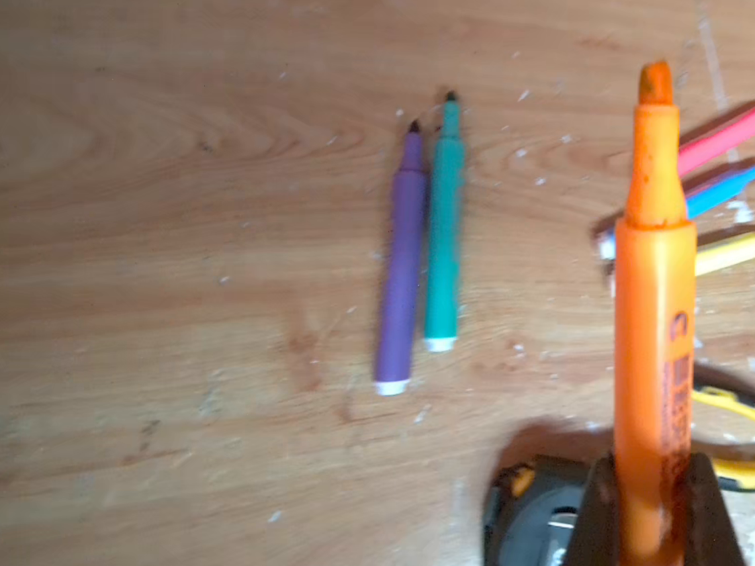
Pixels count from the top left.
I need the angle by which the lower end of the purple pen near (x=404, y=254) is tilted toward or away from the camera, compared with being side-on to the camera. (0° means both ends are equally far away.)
6 deg toward
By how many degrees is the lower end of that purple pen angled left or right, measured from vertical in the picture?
5 deg left
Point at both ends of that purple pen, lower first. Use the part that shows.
(x=392, y=395) and (x=416, y=121)
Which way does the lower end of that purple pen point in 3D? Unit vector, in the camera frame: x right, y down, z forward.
x=-0.06, y=1.00, z=-0.04
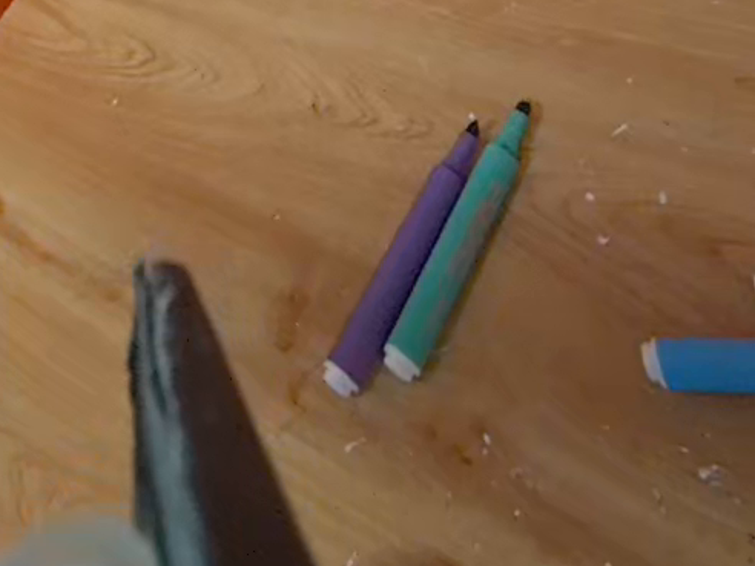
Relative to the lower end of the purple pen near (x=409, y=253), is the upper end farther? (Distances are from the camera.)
Yep
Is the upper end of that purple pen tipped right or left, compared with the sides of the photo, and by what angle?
28 deg right
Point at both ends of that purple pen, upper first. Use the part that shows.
(x=477, y=121) and (x=336, y=392)
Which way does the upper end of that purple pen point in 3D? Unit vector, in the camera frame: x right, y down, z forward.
x=0.53, y=-0.82, z=0.22
